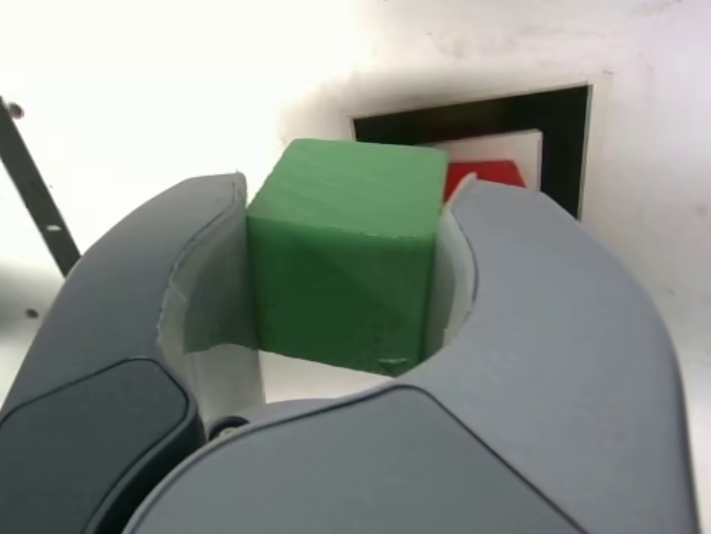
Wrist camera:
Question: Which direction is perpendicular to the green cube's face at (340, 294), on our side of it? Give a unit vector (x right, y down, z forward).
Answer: x=-0.12, y=0.55, z=-0.82

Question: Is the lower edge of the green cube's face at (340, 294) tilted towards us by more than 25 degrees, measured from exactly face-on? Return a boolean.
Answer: false

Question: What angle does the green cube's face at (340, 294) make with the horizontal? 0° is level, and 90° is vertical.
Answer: 6 degrees

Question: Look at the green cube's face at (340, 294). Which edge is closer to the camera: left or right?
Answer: right

